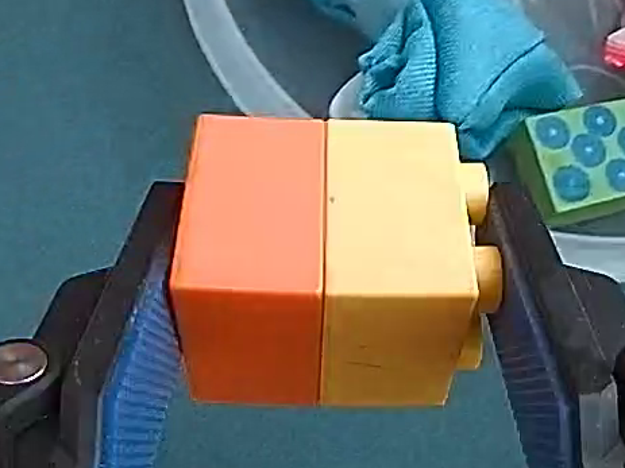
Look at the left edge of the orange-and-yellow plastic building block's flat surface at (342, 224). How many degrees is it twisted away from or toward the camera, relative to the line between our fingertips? Toward by 2°.
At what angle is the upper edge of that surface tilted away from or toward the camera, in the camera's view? Away by 33°.
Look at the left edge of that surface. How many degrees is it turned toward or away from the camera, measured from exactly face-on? Toward by 3°.
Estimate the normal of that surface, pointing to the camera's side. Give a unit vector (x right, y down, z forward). (0.02, -0.53, -0.85)
